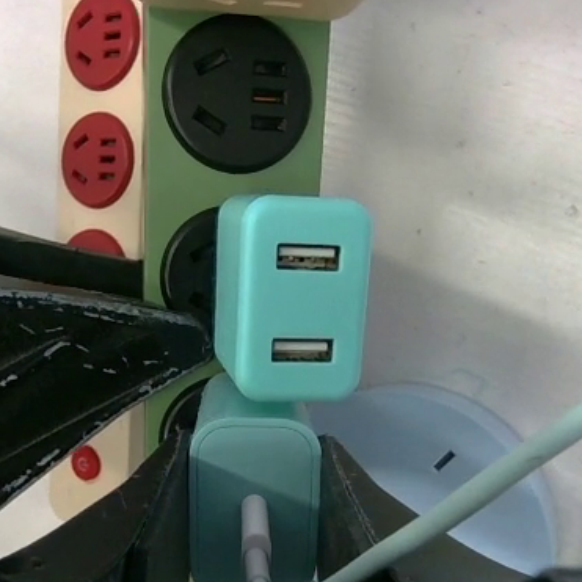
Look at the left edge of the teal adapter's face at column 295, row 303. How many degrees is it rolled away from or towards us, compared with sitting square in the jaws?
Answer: towards us by 7°
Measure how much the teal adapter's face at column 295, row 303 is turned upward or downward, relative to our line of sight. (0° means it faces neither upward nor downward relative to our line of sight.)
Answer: downward by 4°
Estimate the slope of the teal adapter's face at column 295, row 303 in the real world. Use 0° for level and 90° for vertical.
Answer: 35°
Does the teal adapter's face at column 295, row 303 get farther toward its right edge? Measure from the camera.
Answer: yes
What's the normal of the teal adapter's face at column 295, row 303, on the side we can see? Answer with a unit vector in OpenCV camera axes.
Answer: x=0.16, y=0.04, z=-0.99
